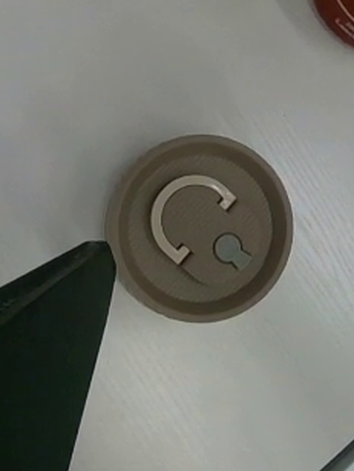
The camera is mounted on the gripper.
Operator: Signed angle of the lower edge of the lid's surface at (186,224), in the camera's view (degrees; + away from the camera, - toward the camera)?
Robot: 4
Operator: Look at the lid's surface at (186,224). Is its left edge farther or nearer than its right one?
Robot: nearer
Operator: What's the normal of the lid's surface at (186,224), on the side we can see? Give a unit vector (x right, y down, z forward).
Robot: [0.19, 0.08, -0.98]
